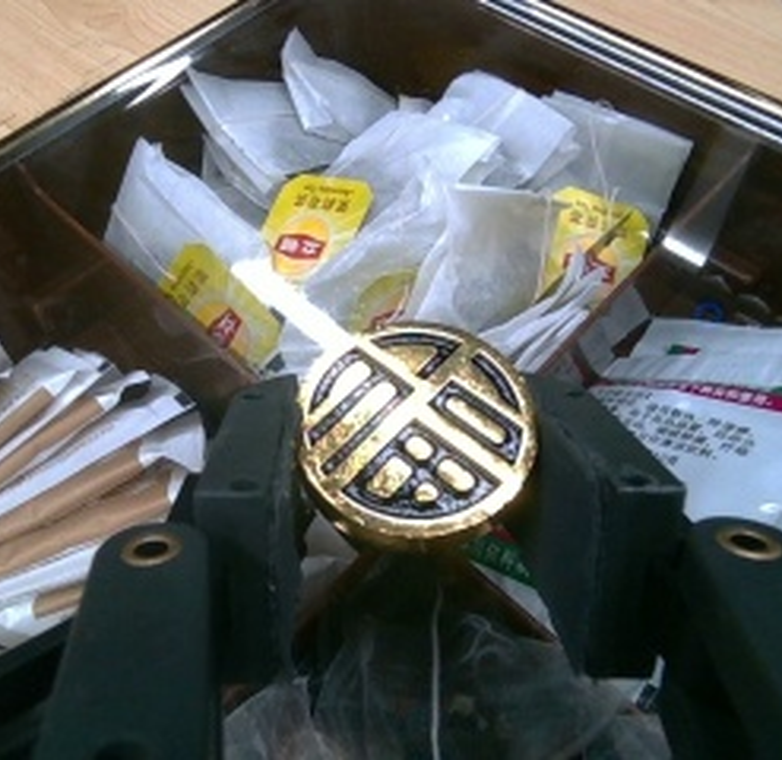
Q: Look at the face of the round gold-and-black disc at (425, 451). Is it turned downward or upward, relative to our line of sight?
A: Up.
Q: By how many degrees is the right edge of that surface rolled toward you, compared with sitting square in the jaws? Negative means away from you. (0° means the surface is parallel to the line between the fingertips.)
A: 6
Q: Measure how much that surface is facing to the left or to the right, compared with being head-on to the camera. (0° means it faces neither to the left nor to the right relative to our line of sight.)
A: 0 deg.
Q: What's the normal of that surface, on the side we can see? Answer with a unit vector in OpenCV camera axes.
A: (-0.04, -0.52, -0.86)
